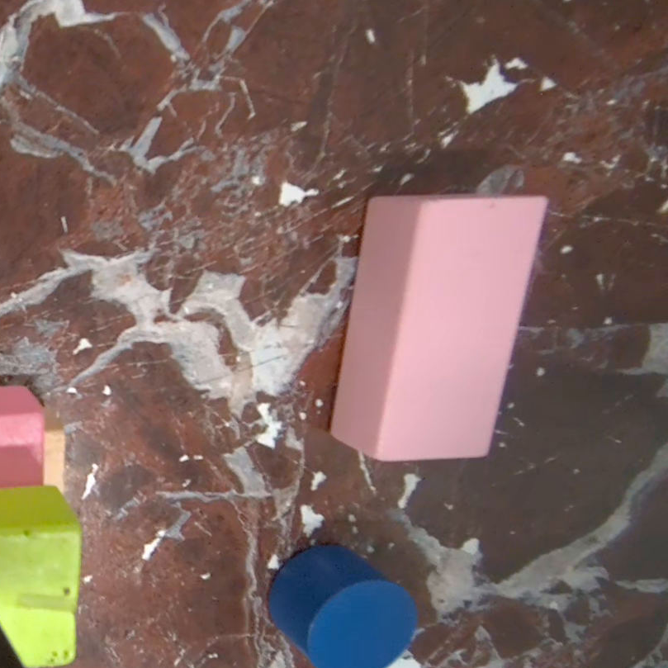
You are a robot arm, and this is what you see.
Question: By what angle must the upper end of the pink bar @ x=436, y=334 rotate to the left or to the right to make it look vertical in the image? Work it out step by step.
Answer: Ends: upper x=468, y=194; lower x=404, y=467
Result: turn it 13 degrees to the left

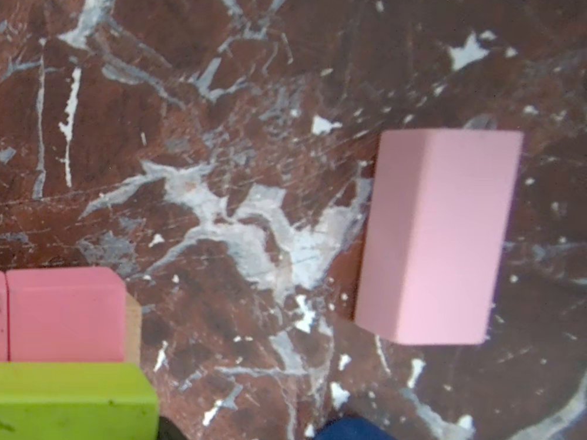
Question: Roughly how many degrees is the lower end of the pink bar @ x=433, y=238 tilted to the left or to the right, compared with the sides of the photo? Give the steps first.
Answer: Ends: lower x=430, y=349; upper x=436, y=128
Result: 2 degrees to the left

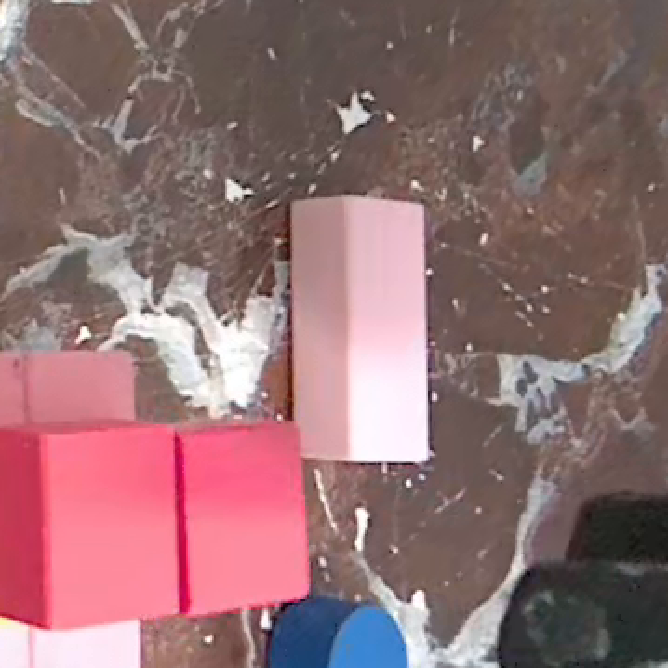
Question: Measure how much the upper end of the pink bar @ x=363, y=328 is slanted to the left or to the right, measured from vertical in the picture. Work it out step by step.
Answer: Ends: upper x=360, y=196; lower x=365, y=461
Result: 1 degree to the left

